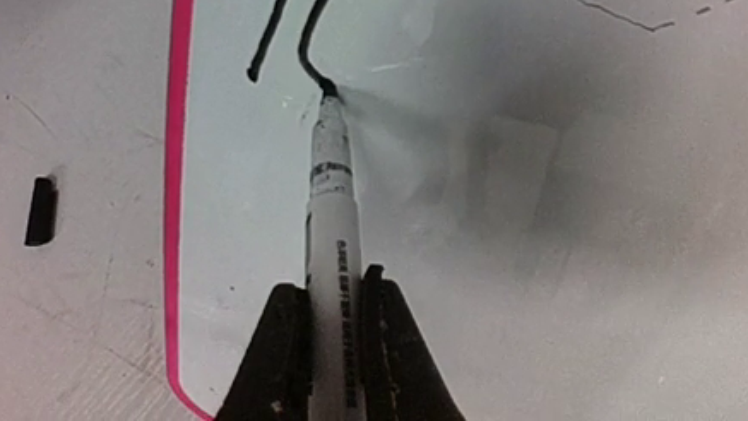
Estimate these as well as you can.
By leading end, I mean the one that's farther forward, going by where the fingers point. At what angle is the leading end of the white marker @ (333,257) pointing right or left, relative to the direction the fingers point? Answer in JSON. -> {"direction": "left", "degrees": 1}
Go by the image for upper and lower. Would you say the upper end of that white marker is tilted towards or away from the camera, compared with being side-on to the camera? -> Away
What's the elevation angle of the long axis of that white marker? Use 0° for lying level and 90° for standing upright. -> 28°
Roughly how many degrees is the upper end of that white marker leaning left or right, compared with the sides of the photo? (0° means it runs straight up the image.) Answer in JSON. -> {"direction": "left", "degrees": 1}
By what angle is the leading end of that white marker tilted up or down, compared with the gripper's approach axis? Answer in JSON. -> {"direction": "up", "degrees": 2}
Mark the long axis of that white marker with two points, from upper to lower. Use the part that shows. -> (330,94) and (336,420)
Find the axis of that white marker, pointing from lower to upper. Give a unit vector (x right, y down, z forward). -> (-0.07, -0.74, 0.67)
